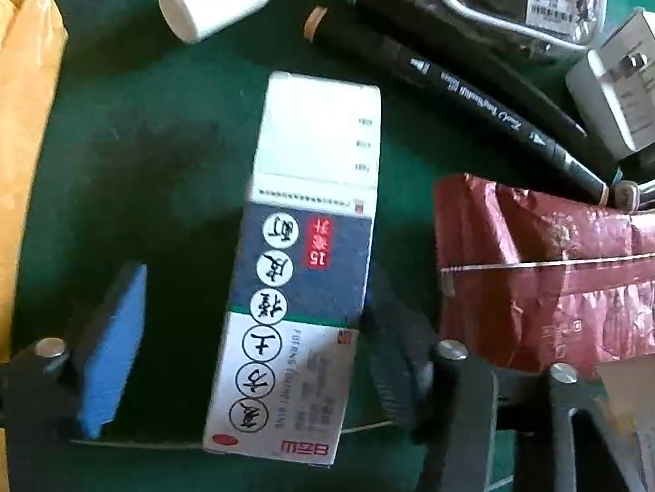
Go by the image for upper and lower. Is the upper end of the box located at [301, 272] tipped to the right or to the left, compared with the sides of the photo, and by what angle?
9 degrees to the right
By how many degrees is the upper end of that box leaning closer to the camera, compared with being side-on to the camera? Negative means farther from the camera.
-6
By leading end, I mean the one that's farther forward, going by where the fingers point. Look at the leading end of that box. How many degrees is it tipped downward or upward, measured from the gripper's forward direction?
57 degrees upward
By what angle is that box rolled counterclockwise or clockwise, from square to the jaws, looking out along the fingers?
12 degrees clockwise
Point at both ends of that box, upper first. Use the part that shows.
[327, 78] and [264, 462]
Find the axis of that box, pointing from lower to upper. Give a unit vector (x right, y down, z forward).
[0.14, -0.98, 0.16]
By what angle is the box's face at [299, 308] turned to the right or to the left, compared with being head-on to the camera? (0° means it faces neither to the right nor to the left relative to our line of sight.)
4 degrees to the right
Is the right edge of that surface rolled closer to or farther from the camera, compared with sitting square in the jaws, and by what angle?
4 degrees closer to the camera
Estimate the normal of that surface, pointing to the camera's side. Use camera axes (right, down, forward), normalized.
[0.13, -0.14, -0.98]
